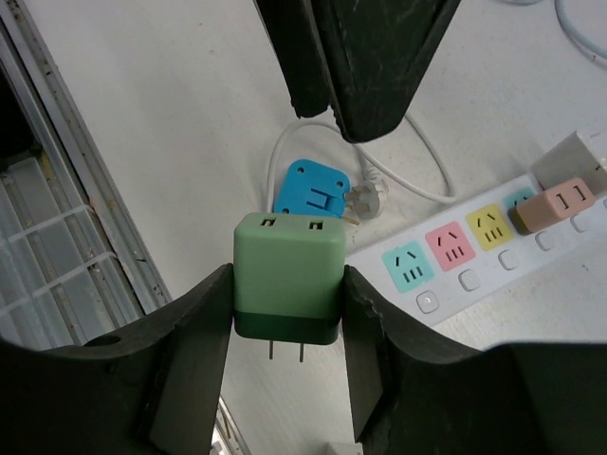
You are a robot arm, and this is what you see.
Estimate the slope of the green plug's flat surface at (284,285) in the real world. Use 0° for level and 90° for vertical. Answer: 34°
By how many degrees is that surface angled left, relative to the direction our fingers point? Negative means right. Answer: 5
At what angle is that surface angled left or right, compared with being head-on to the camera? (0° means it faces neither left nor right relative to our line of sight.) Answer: 8° left
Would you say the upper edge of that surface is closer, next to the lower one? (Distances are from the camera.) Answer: yes
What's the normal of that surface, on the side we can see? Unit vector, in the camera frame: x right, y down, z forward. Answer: x=-0.08, y=0.26, z=-0.96
